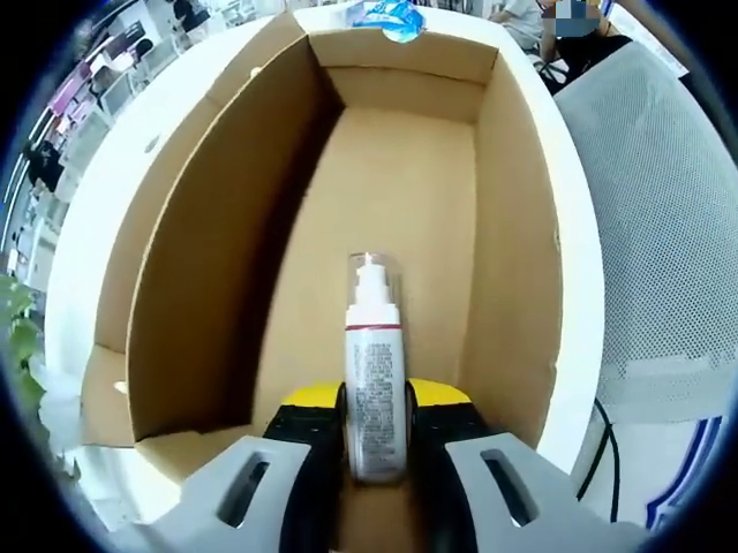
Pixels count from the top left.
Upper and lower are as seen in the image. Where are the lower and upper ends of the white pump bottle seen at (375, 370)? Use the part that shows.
(381, 483) and (370, 253)
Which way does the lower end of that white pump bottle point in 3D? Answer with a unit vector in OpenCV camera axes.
x=0.03, y=0.87, z=-0.49
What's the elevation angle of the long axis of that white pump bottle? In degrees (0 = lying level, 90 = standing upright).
15 degrees
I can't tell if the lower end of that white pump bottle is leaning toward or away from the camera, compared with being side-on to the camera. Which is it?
toward the camera
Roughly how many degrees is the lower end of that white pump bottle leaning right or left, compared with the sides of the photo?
3 degrees right
